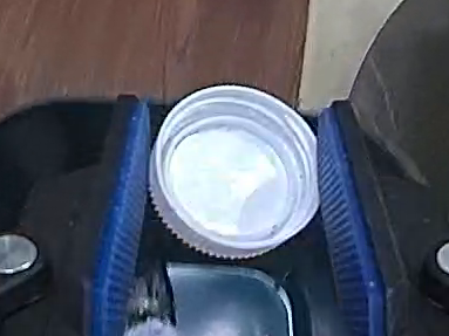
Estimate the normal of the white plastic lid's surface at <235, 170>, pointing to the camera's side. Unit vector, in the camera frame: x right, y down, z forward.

[0.13, -0.28, -0.95]

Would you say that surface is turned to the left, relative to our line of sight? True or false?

False

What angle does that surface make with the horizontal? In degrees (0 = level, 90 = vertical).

4 deg

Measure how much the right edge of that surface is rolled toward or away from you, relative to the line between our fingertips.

7 deg away

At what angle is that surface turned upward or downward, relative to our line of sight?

16 deg up

